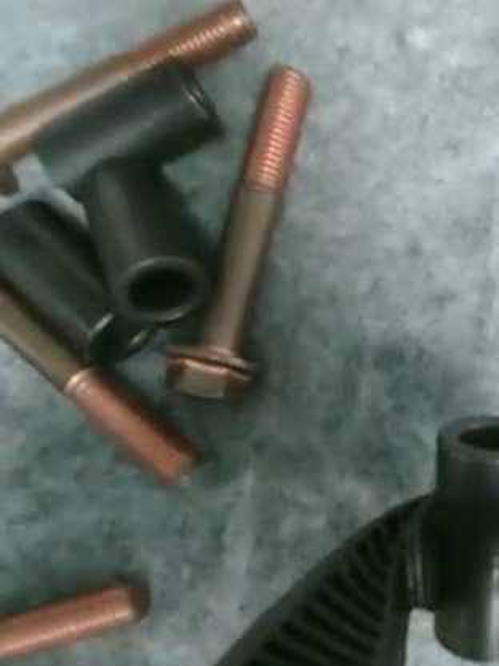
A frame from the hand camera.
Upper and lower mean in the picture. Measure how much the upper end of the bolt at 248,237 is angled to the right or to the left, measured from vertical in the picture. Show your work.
Ends: upper 291,68; lower 206,399
Result: to the right by 14°

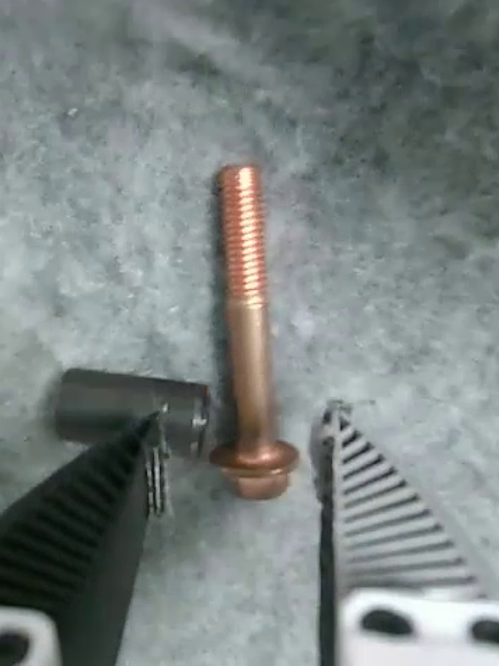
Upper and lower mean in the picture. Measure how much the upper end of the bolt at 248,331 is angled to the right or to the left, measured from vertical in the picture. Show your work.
Ends: upper 238,165; lower 257,498
Result: to the left by 3°

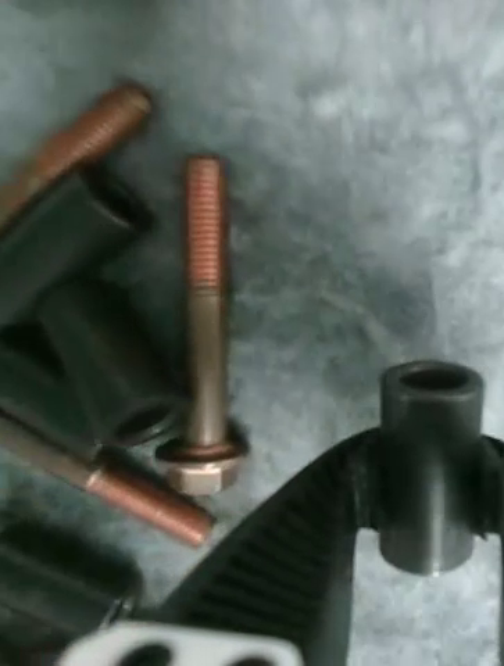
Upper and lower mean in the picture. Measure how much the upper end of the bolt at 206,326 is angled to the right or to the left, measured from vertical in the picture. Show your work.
Ends: upper 203,156; lower 208,494
Result: to the left by 1°

